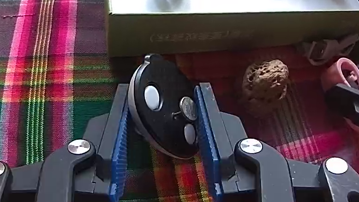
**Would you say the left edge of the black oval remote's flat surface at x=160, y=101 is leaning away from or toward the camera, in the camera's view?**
toward

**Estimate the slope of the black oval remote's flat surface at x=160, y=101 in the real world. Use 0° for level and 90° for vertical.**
31°

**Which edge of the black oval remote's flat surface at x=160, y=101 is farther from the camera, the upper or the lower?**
upper

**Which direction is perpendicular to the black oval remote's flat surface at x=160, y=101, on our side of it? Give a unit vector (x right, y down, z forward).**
(0.69, -0.30, -0.66)

